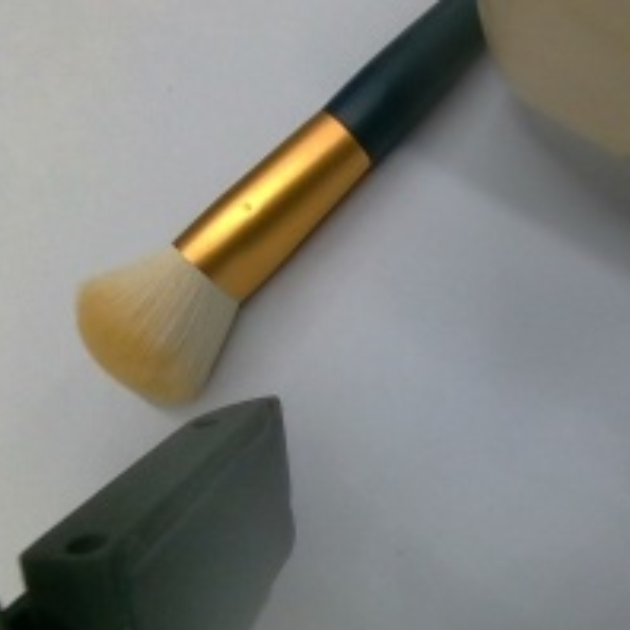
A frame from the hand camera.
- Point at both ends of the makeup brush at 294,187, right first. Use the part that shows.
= 479,10 and 105,370
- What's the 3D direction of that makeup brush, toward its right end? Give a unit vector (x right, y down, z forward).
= x=0.69, y=-0.73, z=0.05
